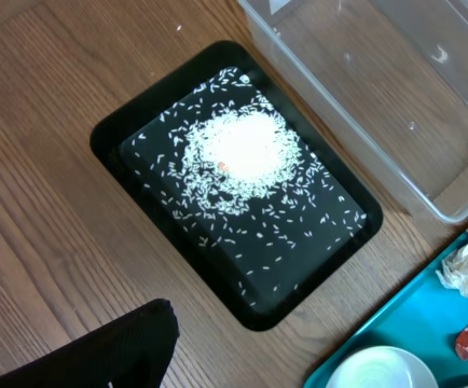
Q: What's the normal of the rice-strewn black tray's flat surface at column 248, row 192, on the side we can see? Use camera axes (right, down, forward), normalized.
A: (-0.14, -0.13, -0.98)
